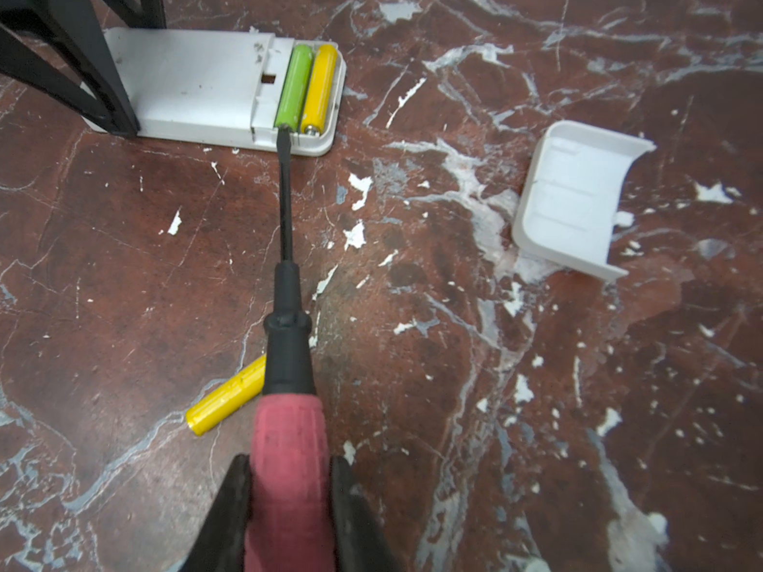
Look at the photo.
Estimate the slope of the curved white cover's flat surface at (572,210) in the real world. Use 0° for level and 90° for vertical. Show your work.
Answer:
Normal (right, down, forward): x=0.25, y=-0.26, z=-0.93
Up: x=0.17, y=-0.28, z=-0.95
Result: 5 deg
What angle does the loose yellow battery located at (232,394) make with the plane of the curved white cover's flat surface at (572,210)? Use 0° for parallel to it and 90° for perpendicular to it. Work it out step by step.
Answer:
Ends: right (270,363); left (190,429)
Axis, left to right (right, down, forward): x=0.74, y=-0.60, z=0.30
Other normal: x=0.25, y=-0.26, z=-0.93
Result: 3 deg
